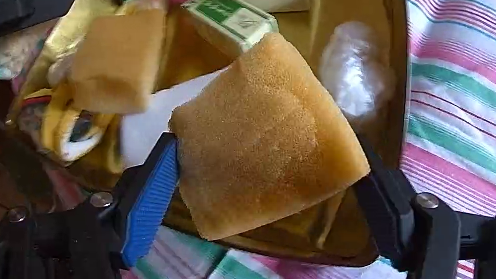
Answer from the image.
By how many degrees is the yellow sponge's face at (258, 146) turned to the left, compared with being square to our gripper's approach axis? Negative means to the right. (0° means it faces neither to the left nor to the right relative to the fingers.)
27
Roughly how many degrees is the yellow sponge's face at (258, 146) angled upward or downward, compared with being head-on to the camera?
down by 4 degrees
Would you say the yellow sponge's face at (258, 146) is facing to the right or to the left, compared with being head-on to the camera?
left
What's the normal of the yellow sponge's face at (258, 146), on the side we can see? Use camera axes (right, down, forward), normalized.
[-0.45, 0.03, -0.89]
